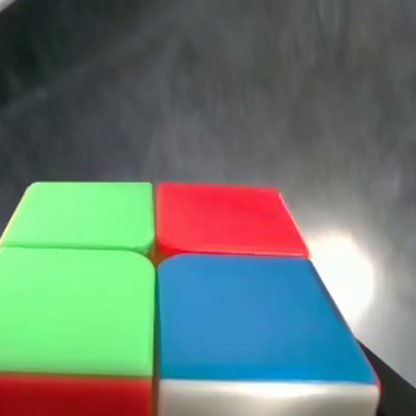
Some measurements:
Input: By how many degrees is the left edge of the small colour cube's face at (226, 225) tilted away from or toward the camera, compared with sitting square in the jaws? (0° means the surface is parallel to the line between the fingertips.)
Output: 0°
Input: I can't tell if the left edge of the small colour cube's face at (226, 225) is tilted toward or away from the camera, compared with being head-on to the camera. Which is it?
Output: Toward
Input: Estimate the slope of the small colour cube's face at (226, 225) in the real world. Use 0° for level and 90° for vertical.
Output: 65°
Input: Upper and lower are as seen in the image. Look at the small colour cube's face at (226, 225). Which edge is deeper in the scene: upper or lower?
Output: Upper
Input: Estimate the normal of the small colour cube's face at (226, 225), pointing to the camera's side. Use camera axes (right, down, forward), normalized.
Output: [0.07, -0.87, -0.49]
